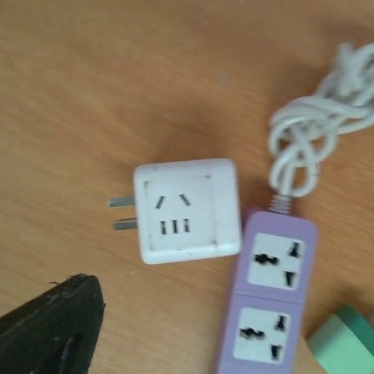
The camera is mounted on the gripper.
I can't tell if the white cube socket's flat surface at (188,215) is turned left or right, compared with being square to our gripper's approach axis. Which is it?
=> Right.
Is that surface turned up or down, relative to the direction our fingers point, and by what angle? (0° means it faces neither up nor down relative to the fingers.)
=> Up by 28°.
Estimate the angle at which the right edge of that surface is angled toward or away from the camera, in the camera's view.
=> 0°.
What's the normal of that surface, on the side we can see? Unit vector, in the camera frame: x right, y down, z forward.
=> (-0.01, -0.01, -1.00)
